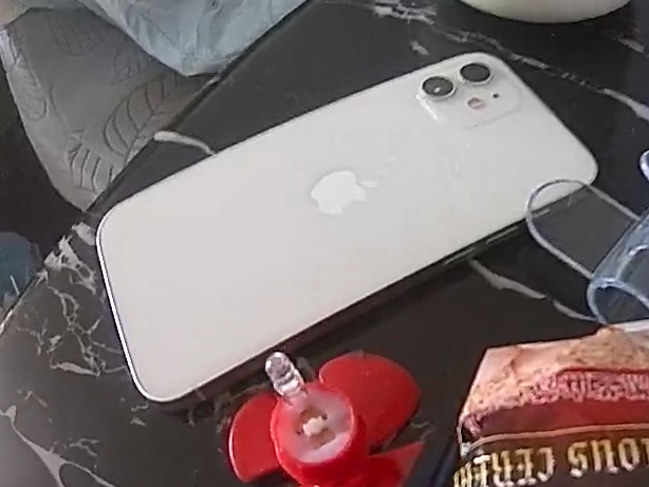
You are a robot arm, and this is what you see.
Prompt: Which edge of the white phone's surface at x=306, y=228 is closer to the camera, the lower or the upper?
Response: lower

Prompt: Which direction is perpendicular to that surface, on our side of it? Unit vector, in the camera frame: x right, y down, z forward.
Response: (-0.16, -0.56, -0.81)

